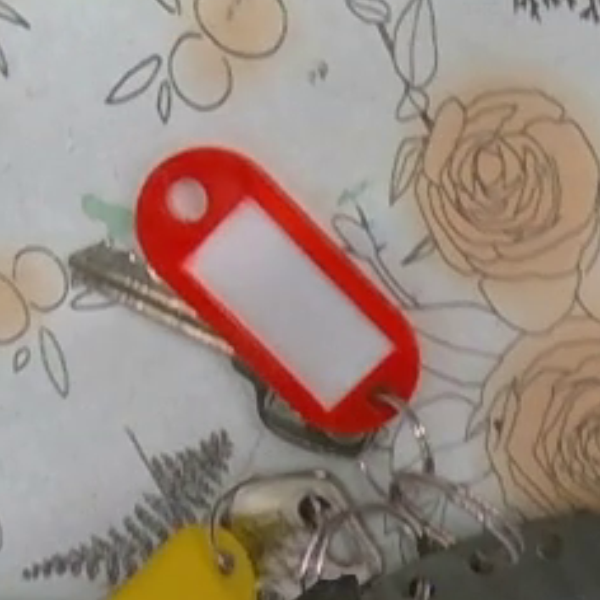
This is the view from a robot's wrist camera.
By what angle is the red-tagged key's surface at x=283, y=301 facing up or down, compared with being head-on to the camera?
12° down

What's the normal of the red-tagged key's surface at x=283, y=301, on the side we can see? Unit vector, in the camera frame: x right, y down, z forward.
(-0.23, 0.20, -0.95)

